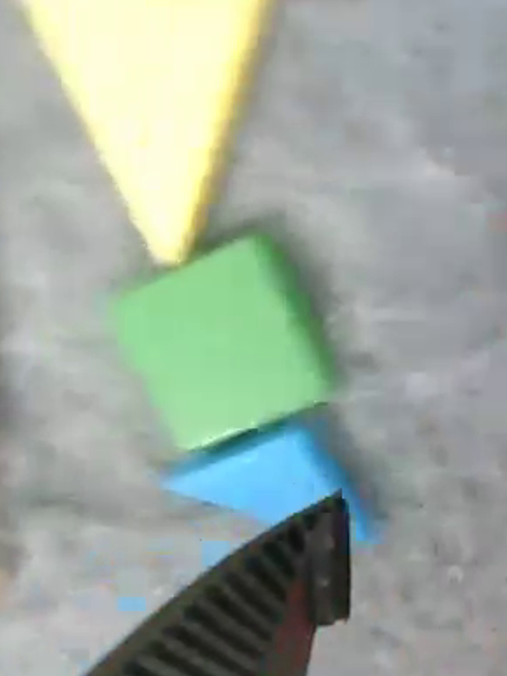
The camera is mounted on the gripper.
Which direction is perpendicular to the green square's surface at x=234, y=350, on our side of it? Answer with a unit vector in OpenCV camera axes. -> [-0.26, 0.21, -0.94]
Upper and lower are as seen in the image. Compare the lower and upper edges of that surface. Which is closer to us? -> upper
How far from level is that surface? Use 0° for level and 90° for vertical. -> 7°
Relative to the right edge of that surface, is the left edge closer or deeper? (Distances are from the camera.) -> deeper
